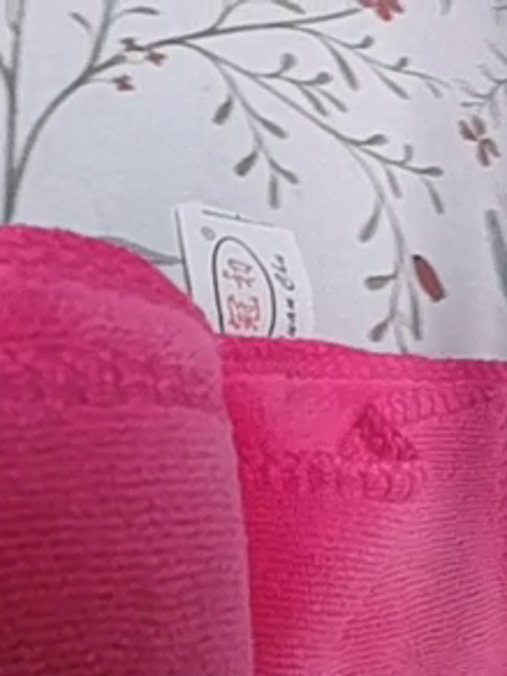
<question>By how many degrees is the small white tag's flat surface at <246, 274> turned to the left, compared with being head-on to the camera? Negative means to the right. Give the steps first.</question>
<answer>Normal (right, down, forward): [0.55, -0.27, -0.79]
Result: -35</answer>
